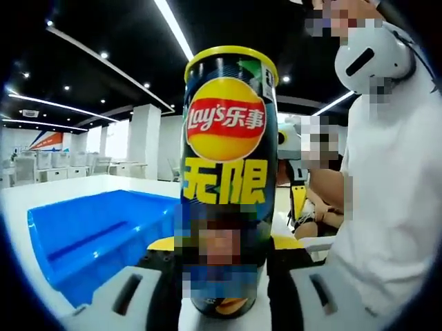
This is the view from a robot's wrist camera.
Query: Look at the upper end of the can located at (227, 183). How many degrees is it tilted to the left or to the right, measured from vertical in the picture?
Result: Right by 1 degree
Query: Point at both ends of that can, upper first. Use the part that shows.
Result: (229, 46) and (223, 318)
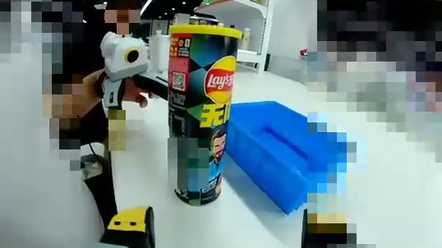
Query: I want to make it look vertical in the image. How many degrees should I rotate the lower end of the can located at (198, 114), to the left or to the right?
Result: 0 degrees
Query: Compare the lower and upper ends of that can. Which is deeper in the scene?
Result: Lower
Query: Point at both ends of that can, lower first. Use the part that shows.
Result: (202, 204) and (201, 25)
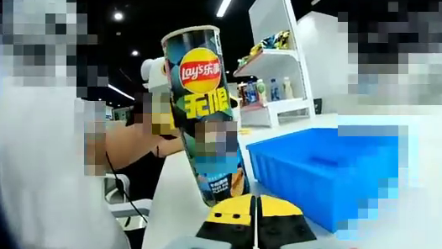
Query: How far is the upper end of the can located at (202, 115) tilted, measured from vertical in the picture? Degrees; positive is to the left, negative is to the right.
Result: 11
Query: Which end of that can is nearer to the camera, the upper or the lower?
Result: Upper
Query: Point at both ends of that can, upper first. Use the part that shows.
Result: (191, 27) and (224, 202)
